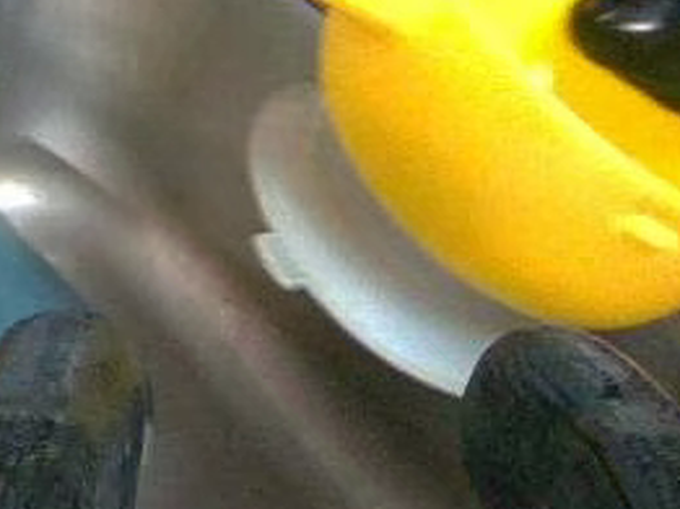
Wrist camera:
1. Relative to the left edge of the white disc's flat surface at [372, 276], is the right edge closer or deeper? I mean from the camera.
deeper
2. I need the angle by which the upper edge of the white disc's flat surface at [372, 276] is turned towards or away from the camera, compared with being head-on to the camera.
away by 8°
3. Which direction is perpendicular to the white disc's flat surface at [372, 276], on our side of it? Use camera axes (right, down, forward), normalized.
[0.20, -0.16, -0.97]
